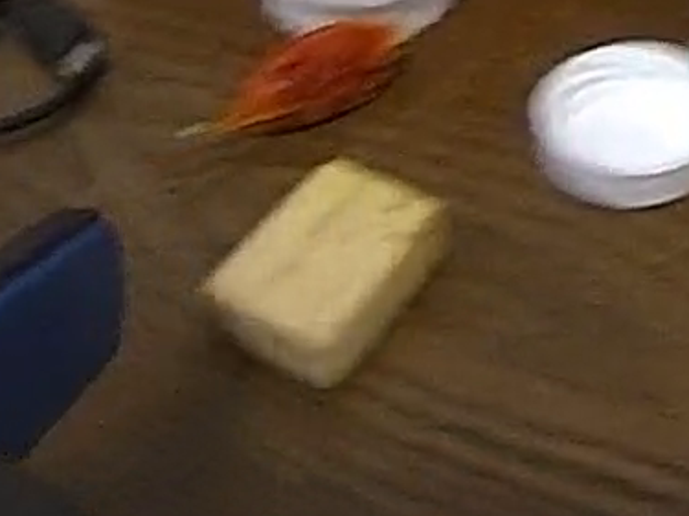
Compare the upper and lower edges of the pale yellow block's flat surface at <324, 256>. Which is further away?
the upper edge
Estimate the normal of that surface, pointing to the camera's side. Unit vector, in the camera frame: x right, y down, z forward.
[-0.09, -0.64, -0.76]
